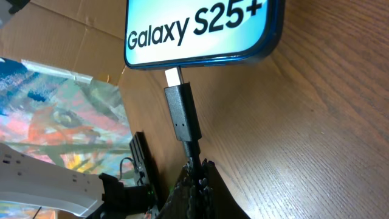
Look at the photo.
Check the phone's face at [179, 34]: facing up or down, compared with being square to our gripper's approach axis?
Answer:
up
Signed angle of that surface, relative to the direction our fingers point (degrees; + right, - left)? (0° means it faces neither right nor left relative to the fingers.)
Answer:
-39
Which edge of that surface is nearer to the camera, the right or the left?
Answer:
the right edge
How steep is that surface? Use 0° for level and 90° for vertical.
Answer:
15 degrees
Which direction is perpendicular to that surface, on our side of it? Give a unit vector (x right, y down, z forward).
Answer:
[-0.59, -0.01, -0.80]
